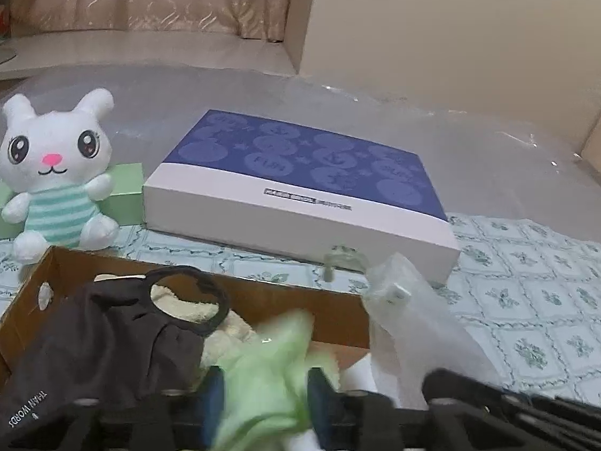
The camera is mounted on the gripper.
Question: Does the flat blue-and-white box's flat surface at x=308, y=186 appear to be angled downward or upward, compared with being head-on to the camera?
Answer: Up.

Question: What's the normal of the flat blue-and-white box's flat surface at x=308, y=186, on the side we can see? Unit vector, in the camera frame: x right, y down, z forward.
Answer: x=0.20, y=-0.81, z=-0.55

